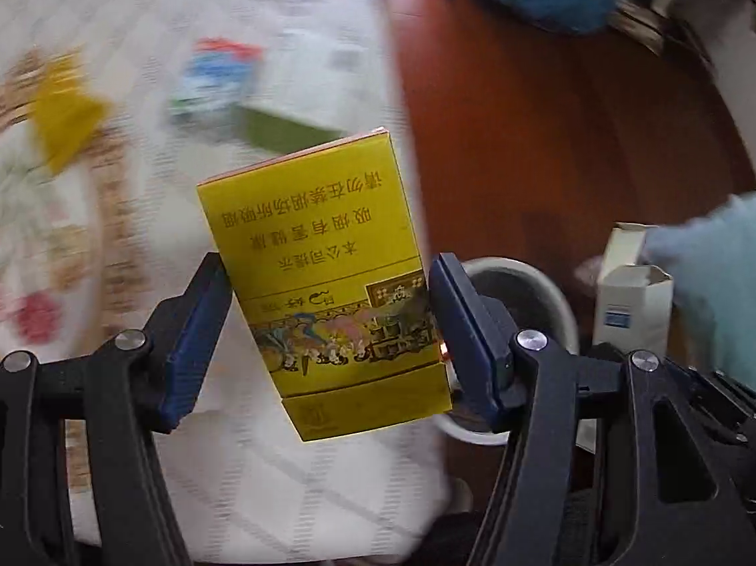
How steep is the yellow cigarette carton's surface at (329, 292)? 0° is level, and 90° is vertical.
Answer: 35°
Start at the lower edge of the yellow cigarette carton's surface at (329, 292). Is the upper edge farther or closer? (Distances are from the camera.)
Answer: closer
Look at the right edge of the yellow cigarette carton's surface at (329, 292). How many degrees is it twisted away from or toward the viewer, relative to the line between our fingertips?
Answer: toward the viewer by 1°
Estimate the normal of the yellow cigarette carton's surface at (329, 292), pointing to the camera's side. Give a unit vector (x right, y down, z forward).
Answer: x=0.11, y=0.39, z=-0.92
